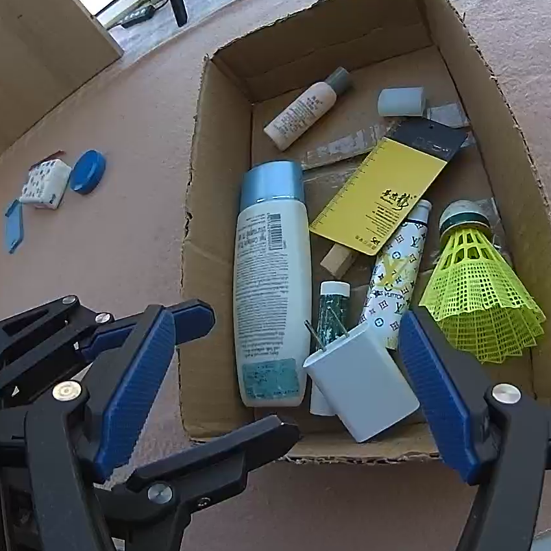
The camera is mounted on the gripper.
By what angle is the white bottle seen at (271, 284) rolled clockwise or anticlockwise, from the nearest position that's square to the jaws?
clockwise by 2°
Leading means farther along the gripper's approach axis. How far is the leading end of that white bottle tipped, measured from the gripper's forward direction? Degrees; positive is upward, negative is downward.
48
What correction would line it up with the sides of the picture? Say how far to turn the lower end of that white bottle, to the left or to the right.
turn it to the right by 2°
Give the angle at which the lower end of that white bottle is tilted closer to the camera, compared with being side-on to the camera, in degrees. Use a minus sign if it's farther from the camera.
18
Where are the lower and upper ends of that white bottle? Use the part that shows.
(268, 407) and (276, 160)
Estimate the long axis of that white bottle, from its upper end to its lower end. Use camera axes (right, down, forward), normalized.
[-0.03, 0.95, -0.30]
